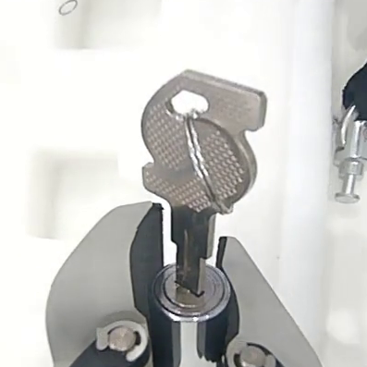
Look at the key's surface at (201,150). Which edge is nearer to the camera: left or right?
right
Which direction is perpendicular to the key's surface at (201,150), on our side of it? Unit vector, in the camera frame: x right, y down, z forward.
(-0.21, 0.20, -0.96)
